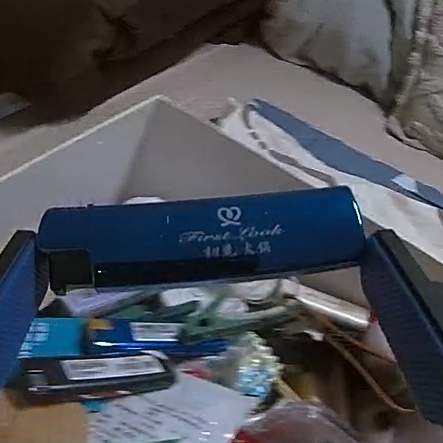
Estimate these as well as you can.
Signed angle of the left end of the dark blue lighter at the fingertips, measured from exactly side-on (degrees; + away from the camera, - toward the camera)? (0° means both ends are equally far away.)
-4
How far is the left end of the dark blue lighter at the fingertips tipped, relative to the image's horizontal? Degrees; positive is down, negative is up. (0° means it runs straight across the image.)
5
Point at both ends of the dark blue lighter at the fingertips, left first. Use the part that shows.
(38, 253) and (363, 223)
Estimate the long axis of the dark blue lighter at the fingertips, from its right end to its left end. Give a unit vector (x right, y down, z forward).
x=-0.99, y=0.10, z=-0.11
